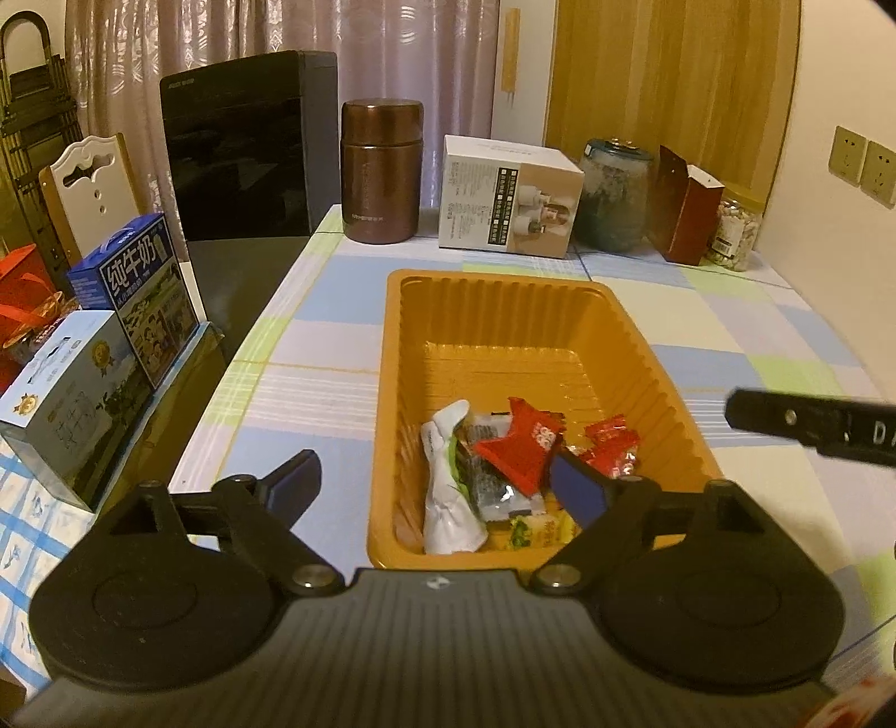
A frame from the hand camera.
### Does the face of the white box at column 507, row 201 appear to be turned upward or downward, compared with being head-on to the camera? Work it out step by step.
Normal (right, down, forward): x=0.02, y=0.63, z=-0.78
Result: downward

